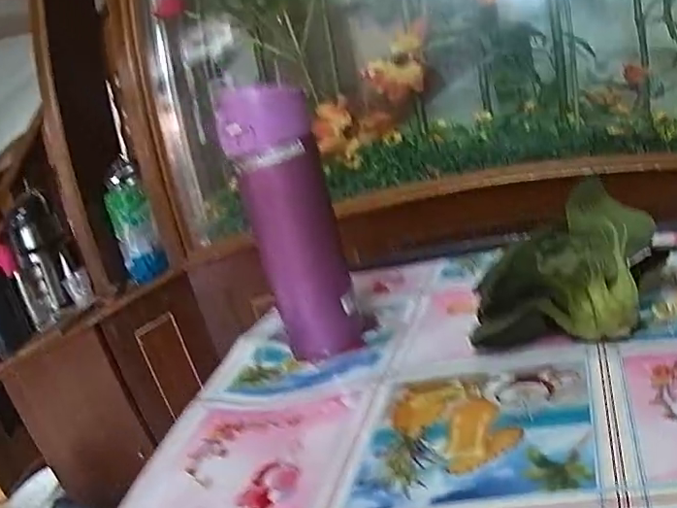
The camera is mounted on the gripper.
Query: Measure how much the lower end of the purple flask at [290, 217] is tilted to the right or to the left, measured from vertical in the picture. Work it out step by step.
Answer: Ends: lower [334, 358]; upper [256, 77]
Result: right by 16 deg
